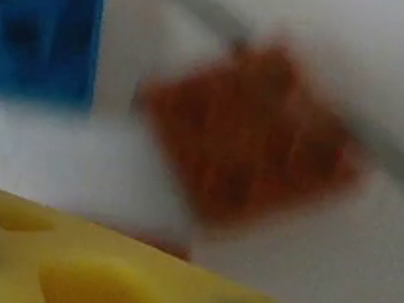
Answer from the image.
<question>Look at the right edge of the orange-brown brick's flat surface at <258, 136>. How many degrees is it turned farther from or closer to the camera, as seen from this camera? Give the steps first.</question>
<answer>Normal (right, down, forward): (0.14, -0.04, -0.99)
Result: 11 deg farther from the camera.</answer>
